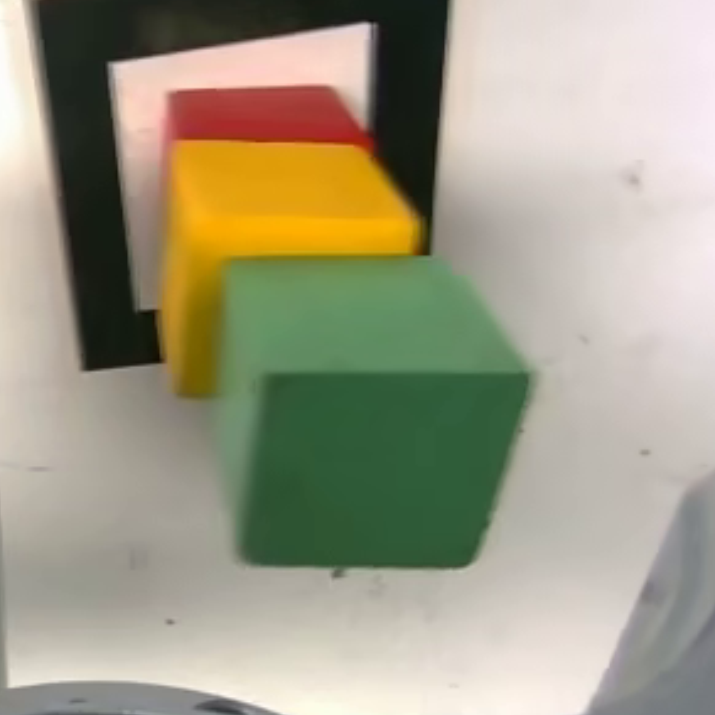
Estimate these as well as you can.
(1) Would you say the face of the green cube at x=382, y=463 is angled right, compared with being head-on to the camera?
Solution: yep
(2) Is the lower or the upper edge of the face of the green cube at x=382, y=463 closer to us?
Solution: the upper edge
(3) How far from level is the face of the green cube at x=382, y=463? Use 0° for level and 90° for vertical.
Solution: 4 deg
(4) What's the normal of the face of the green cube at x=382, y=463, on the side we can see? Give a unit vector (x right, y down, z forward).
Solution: (0.20, 0.48, -0.85)
